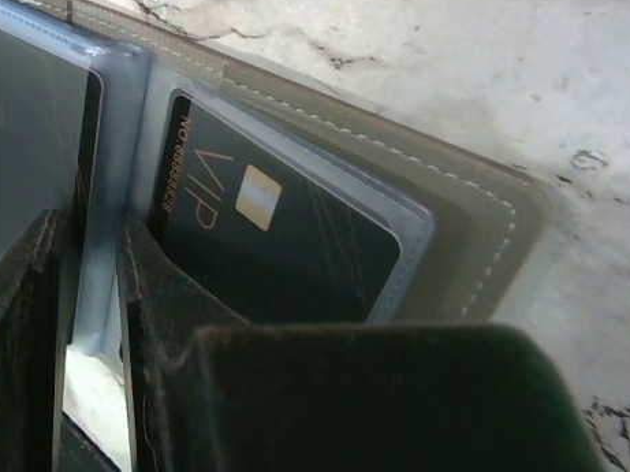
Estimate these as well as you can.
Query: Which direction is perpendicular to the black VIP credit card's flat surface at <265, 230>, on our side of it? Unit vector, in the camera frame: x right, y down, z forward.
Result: [-0.44, 0.33, -0.84]
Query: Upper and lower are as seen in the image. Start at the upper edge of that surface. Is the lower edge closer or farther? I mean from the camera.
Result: farther
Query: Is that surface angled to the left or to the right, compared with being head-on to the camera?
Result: left
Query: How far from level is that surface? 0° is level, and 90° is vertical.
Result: 5 degrees
